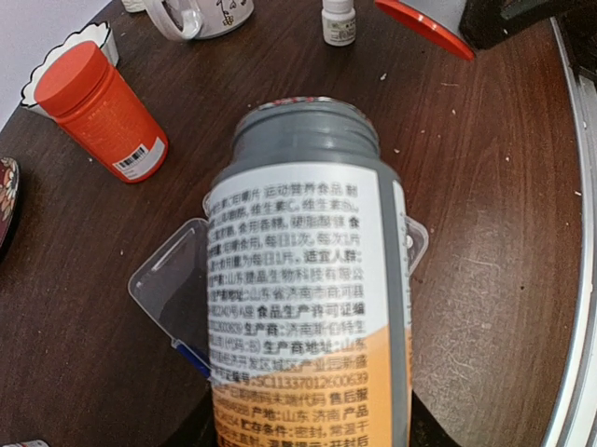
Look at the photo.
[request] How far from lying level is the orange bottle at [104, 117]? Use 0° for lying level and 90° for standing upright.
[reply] 88°
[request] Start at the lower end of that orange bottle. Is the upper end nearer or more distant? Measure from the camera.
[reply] nearer
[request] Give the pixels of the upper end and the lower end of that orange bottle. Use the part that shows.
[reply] [57, 60] and [154, 172]
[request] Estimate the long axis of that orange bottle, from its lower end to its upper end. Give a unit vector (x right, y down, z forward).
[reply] (-0.13, -0.40, -0.91)
